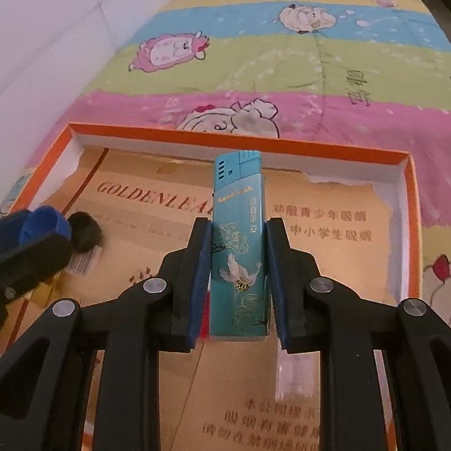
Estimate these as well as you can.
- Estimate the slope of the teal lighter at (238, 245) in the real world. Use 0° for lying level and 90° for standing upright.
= 9 degrees
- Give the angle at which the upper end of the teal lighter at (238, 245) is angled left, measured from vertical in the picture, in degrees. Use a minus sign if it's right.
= -1
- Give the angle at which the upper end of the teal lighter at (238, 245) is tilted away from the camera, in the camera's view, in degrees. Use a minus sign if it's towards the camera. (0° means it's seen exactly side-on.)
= 16
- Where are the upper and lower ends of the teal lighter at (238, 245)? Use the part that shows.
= (240, 150) and (236, 339)
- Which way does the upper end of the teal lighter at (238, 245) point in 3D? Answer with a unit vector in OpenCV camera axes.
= [0.04, -0.95, 0.32]
